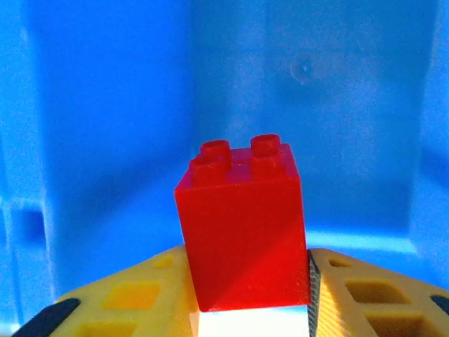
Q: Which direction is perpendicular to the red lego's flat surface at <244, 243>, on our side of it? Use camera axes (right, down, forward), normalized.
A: x=-0.09, y=0.30, z=-0.95
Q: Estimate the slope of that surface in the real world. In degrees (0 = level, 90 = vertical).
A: 7 deg.
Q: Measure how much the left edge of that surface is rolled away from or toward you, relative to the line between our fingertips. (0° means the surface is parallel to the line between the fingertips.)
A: Away by 1 deg.
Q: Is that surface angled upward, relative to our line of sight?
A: No.
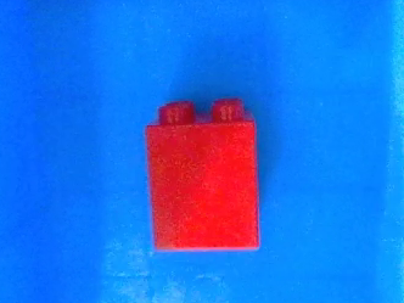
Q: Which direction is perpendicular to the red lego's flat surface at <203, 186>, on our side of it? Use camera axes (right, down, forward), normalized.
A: x=-0.08, y=0.18, z=-0.98
